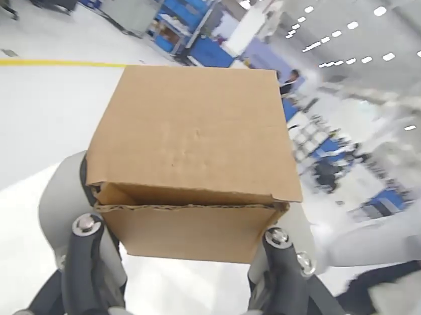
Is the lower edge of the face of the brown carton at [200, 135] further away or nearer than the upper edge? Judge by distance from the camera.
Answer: Nearer
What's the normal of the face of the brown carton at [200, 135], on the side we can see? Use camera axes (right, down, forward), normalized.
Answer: x=0.11, y=-0.63, z=-0.77
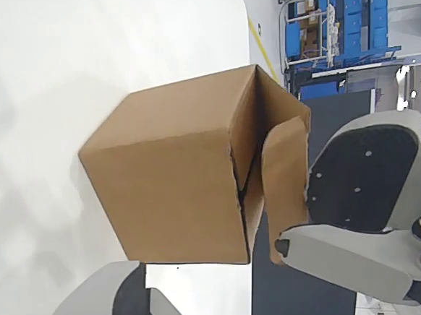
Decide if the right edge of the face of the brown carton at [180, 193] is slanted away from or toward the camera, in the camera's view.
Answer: Toward the camera
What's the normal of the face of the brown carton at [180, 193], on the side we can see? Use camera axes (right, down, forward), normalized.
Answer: x=-0.22, y=0.48, z=-0.85
